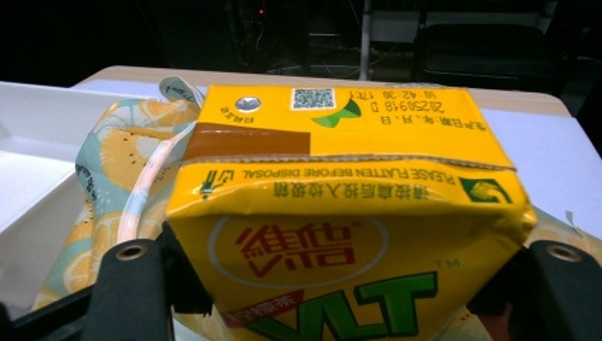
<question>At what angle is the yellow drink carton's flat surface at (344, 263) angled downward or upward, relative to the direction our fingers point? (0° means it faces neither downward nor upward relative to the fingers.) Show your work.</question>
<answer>Normal (right, down, forward): [-0.03, 0.61, -0.79]
Fingers: [-0.01, -0.31, 0.95]
Result: Down by 19°</answer>
